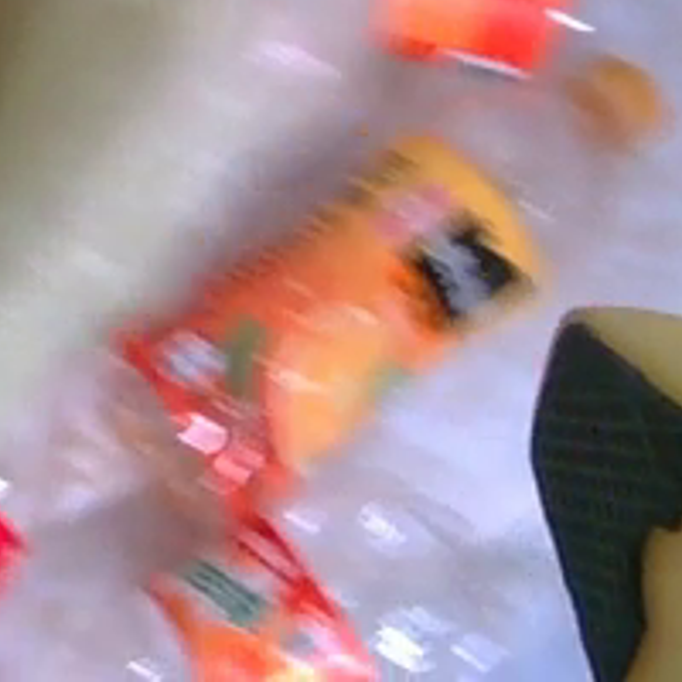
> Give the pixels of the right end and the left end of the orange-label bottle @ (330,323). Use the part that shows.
(499,188) and (162,456)
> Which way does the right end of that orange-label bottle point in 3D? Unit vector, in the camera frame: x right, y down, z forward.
[0.72, -0.58, 0.38]
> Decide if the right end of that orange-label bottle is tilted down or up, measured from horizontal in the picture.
Up
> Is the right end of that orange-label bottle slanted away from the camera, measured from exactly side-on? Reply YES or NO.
YES
